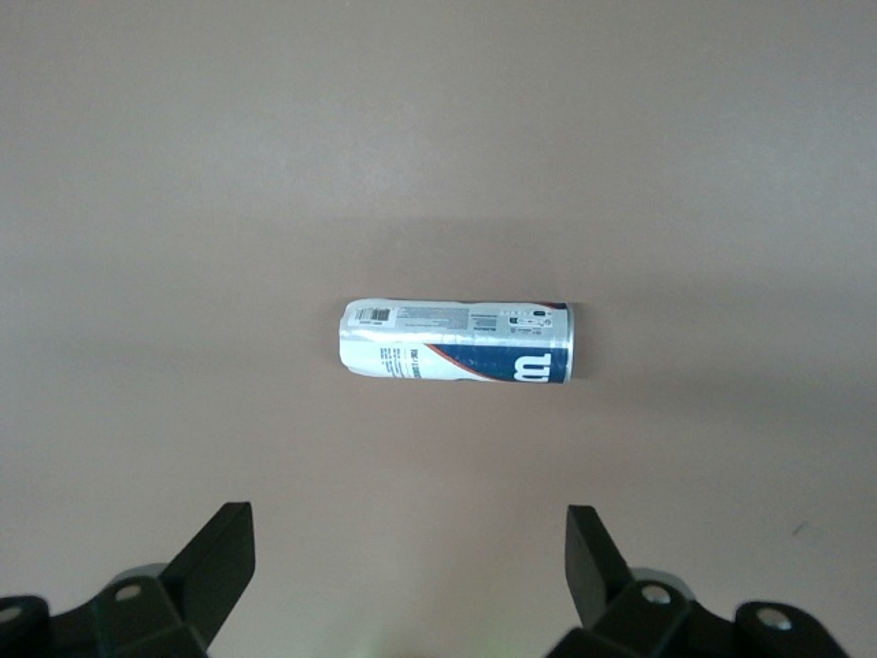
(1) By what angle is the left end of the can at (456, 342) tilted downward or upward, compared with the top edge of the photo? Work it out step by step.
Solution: Ends: left (340, 336); right (573, 347)
Result: up by 3 degrees
